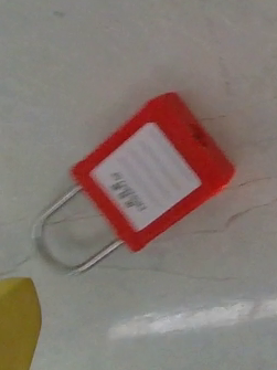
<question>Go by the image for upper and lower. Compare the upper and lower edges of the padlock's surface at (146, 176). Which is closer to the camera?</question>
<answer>the upper edge</answer>
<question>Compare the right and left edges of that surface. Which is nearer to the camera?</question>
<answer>the right edge</answer>
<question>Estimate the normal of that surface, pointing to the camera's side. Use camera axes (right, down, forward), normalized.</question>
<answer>(-0.37, 0.29, -0.88)</answer>
